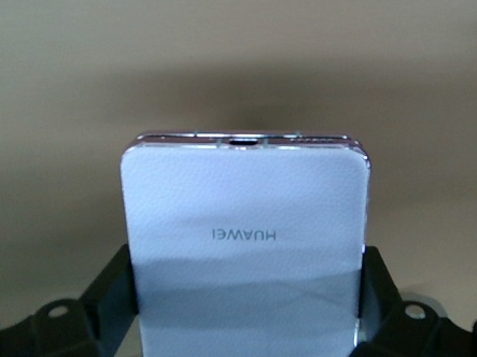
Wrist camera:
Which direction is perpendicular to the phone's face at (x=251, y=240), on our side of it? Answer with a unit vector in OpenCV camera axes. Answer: x=-0.09, y=0.43, z=-0.90
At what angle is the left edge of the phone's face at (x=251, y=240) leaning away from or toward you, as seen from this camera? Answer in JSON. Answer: {"direction": "away", "degrees": 4}
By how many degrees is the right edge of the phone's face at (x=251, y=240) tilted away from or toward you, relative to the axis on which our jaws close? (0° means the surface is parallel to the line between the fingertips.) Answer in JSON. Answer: {"direction": "none", "degrees": 0}
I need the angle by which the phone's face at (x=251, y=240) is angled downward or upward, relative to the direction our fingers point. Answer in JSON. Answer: {"direction": "down", "degrees": 10}
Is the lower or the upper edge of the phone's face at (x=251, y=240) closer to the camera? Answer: Upper
